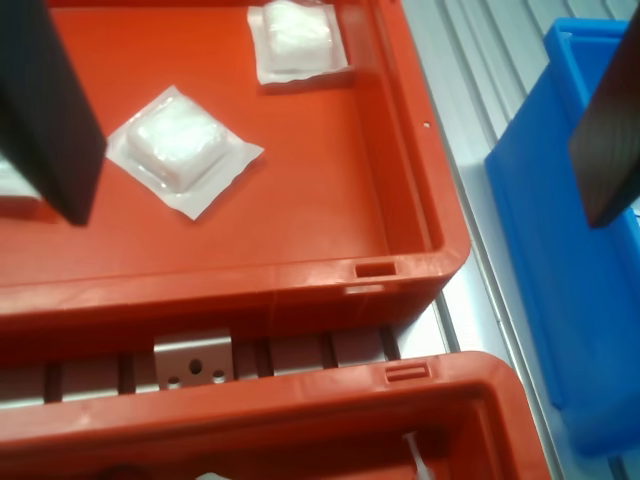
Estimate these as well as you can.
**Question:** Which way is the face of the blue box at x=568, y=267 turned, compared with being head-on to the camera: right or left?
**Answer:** left

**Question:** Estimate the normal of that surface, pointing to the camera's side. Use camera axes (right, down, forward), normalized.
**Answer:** [-0.99, 0.07, -0.15]

